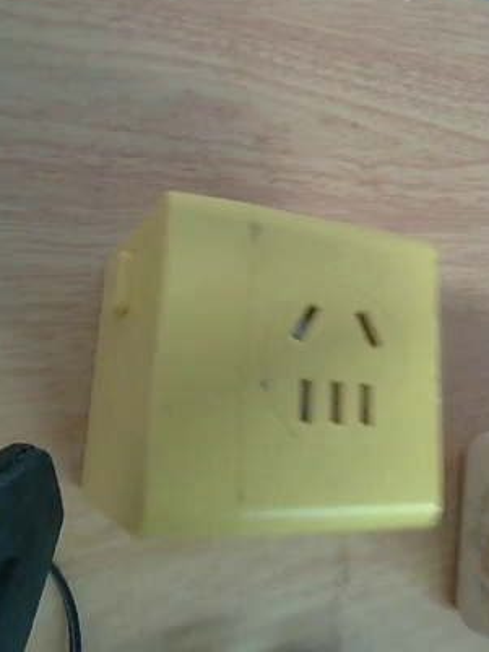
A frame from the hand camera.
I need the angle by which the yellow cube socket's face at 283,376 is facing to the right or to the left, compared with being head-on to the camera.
25 degrees right.
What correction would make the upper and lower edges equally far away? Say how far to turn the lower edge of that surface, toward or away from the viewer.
Turn it 3 degrees away from the viewer.
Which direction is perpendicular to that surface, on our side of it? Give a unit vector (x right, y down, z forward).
[0.36, -0.11, -0.93]
